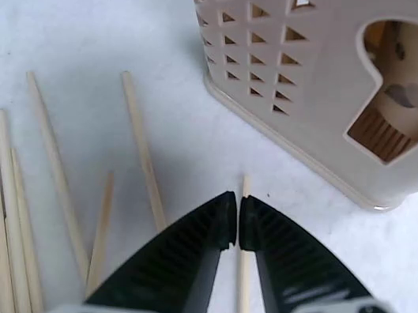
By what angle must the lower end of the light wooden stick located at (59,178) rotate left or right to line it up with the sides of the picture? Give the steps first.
Ends: lower (88,281); upper (30,72)
Result: turn it 15 degrees left
